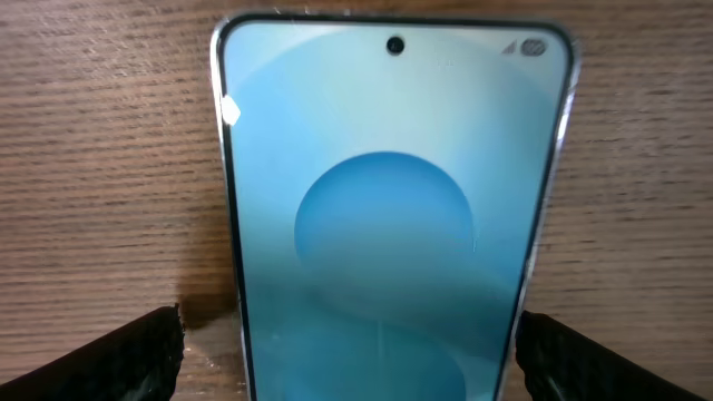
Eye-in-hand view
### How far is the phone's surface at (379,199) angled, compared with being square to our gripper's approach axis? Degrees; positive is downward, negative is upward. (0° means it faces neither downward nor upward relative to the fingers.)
-7

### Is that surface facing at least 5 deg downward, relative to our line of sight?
Yes.

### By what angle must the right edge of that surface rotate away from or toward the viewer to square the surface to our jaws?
Turn it toward the viewer by 1 deg.

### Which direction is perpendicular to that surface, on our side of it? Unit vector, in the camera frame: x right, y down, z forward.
x=0.01, y=0.32, z=-0.95

